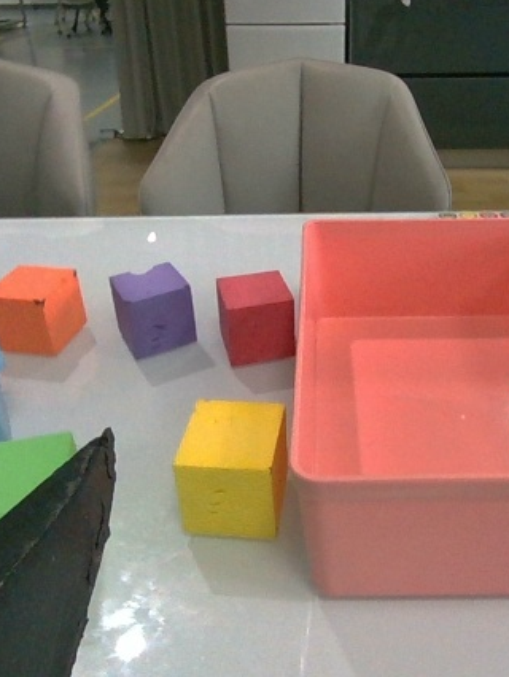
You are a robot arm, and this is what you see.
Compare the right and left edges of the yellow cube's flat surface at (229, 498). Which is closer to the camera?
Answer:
Right
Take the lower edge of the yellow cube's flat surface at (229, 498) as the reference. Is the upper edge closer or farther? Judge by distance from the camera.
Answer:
Closer
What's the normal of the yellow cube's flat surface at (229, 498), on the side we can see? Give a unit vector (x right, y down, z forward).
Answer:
(-0.19, 0.57, -0.80)
